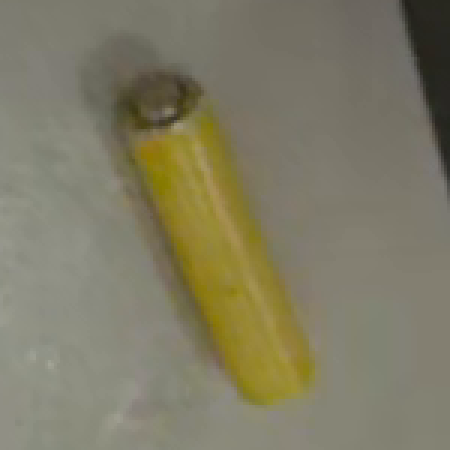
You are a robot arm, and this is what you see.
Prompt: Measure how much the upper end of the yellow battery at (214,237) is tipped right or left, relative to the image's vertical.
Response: left by 23°

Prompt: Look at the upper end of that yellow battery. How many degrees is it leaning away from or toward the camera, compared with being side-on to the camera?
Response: toward by 38°

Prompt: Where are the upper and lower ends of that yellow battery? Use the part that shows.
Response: (147,76) and (284,403)

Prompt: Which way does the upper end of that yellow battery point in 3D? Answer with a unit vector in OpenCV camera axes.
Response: (-0.31, -0.73, -0.61)

